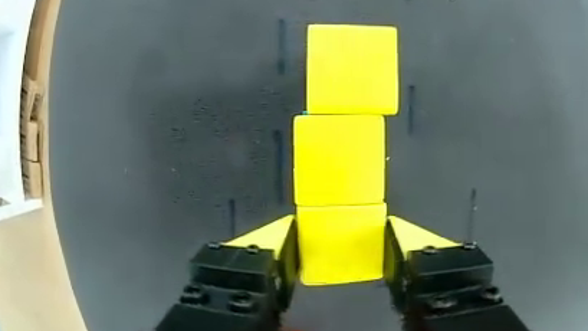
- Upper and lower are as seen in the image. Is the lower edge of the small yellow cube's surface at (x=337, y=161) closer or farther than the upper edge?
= farther
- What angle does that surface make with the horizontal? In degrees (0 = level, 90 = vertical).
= 1°
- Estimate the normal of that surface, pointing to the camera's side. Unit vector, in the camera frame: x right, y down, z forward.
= x=-0.09, y=0.17, z=-0.98
